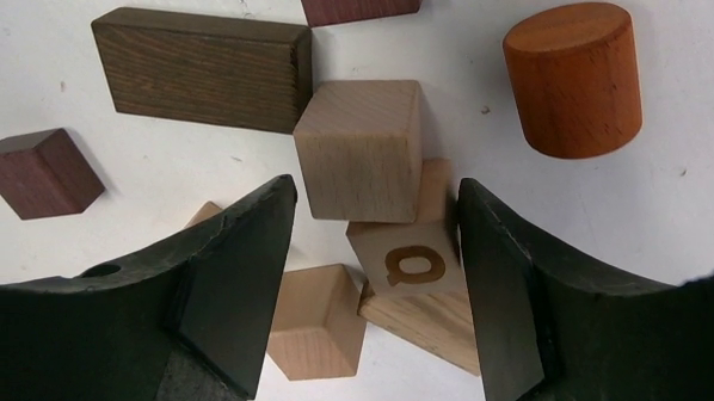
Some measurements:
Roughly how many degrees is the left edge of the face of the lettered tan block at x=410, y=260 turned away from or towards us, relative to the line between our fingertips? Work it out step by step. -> Normal (right, down, forward): x=-0.12, y=0.70, z=-0.71
Line between the fingertips: x=1.00, y=0.01, z=-0.08
Result: Away by 3 degrees.
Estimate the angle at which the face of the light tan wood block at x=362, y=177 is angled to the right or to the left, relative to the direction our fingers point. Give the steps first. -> Normal (right, down, forward): x=-0.18, y=0.66, z=-0.73
Fingers: x=0.05, y=-0.86, z=0.52
Result: Left by 7 degrees.
